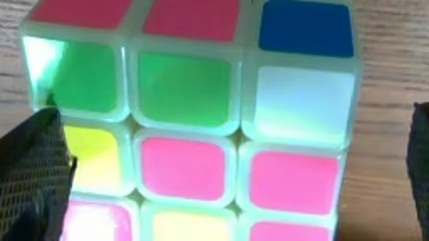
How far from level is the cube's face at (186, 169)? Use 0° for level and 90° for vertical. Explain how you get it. Normal (right, down, forward): [-0.17, 0.68, -0.72]
Up: [-0.14, 0.70, -0.70]
Result: 2°
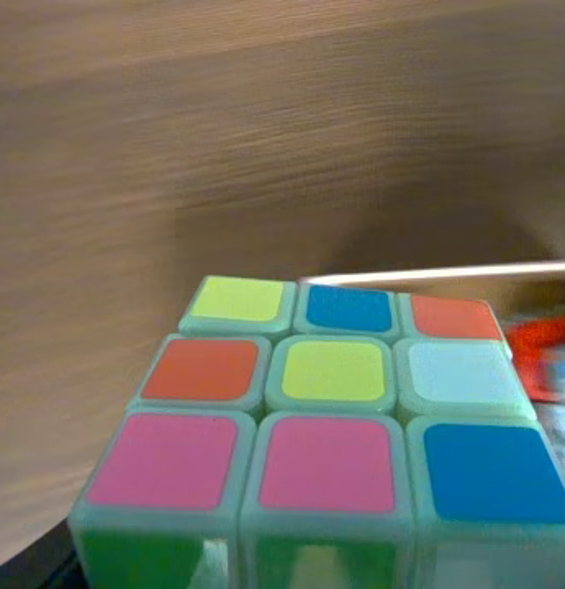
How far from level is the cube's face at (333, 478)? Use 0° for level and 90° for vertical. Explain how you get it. Normal (right, down, forward): [-0.01, -0.84, -0.54]
Up: [-0.02, -0.04, -1.00]
Result: 55°
